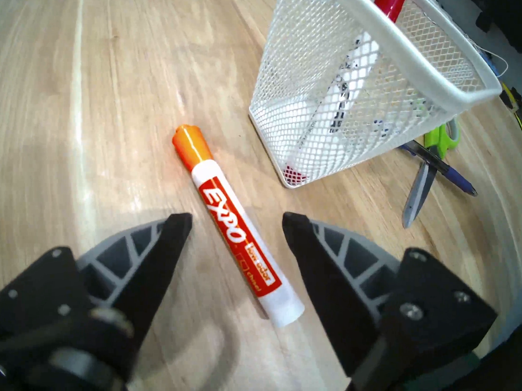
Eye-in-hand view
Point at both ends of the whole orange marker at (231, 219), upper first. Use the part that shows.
(180, 125) and (290, 323)

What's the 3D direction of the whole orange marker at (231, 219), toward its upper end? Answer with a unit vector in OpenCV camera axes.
x=-0.52, y=-0.85, z=0.13

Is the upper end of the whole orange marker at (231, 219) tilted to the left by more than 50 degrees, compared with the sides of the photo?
No.

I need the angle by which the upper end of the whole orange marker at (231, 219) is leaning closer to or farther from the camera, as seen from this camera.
Farther by 7 degrees.

